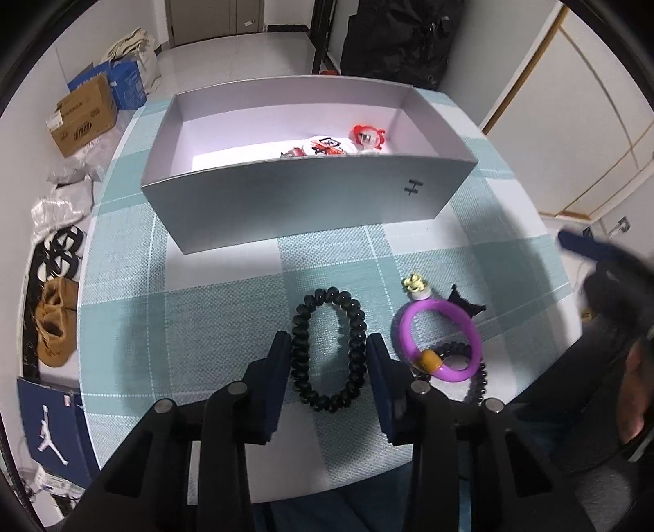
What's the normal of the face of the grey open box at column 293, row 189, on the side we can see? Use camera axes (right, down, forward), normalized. [0.25, 0.89, -0.39]
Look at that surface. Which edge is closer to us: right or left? Left
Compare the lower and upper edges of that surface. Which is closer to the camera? Upper
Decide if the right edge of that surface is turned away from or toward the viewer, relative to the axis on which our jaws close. Away
